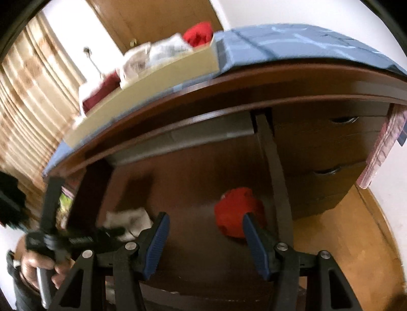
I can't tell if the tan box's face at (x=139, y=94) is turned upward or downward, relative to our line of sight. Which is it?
Downward
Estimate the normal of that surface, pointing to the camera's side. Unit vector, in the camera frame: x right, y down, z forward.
x=-0.03, y=0.79, z=-0.61
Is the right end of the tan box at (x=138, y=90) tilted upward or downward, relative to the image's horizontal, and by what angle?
Upward by 30 degrees
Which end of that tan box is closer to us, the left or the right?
The right end
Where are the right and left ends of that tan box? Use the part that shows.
(x=221, y=55) and (x=67, y=145)
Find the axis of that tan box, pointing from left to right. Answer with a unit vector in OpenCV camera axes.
x=0.93, y=-0.21, z=-0.32
